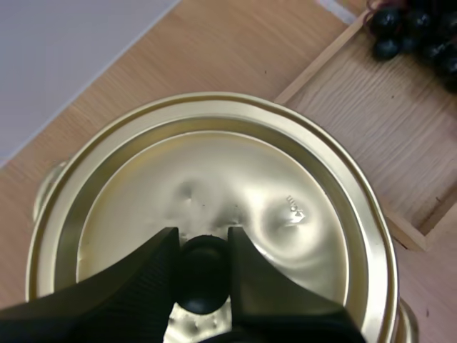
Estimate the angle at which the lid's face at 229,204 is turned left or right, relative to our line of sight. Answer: 2° left
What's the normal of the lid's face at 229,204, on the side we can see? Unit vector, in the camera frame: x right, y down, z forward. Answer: (-0.04, -0.07, -1.00)
